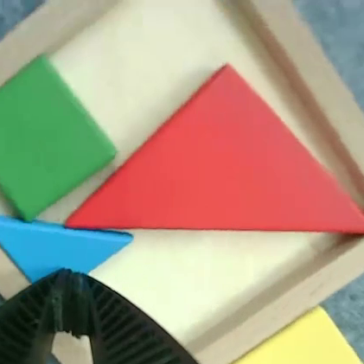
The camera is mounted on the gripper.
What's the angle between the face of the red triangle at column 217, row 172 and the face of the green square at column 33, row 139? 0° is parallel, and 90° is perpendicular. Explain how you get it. Normal (right, down, forward): (0.21, 0.10, -0.97)
Other normal: (0.18, 0.08, -0.98)
Result: 2 deg
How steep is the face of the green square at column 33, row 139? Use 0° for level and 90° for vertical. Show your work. Normal (right, down, forward): (0.18, 0.08, -0.98)
Up: (0.22, 0.10, -0.97)
Result: 3 deg
